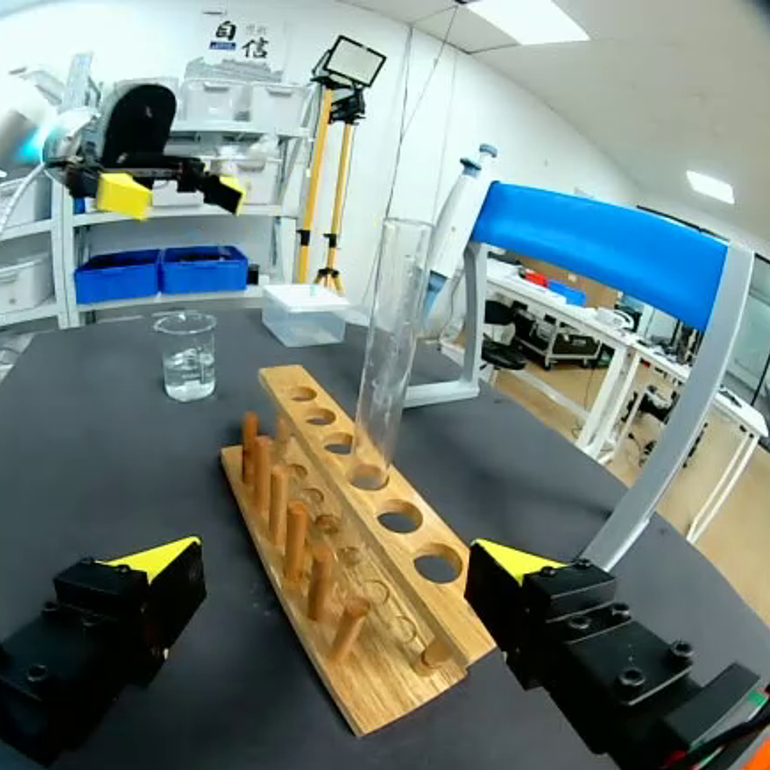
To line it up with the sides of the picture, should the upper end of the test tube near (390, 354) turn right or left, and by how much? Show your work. Ends: upper (410, 220); lower (366, 488)
Result: turn it left by 9 deg
